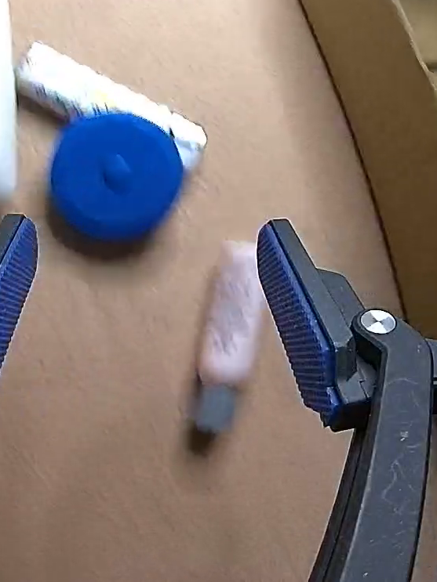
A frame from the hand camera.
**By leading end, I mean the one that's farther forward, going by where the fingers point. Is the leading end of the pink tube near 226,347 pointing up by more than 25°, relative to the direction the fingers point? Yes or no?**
Yes.

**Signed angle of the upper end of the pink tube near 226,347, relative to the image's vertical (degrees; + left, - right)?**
-11

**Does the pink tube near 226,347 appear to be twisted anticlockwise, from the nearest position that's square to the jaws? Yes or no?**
No.

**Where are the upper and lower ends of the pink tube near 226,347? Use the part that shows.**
244,240 and 203,451

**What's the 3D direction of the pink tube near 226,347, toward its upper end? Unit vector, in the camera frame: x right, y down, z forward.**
(0.16, -0.98, 0.07)

